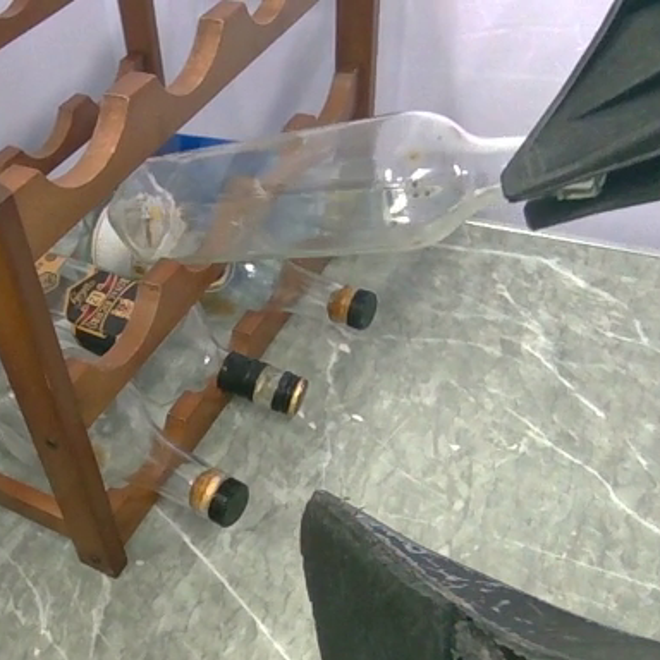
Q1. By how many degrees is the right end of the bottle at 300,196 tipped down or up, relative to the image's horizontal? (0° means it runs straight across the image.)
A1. Up by 7°.

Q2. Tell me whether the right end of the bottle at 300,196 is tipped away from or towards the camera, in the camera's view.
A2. Towards.

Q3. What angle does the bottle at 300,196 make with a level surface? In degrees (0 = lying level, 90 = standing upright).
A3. 16°.

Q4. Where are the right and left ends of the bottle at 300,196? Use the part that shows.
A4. 521,167 and 107,221

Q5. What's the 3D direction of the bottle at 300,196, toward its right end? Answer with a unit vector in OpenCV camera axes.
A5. [0.90, 0.01, -0.43]

